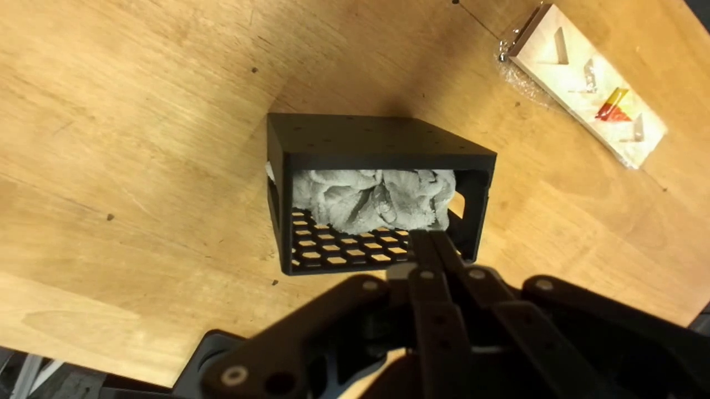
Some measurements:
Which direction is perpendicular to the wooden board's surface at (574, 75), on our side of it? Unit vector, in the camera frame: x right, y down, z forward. [0.26, 0.39, -0.88]
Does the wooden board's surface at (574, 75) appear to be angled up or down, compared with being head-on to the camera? Down.
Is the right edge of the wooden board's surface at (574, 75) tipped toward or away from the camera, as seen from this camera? Away.
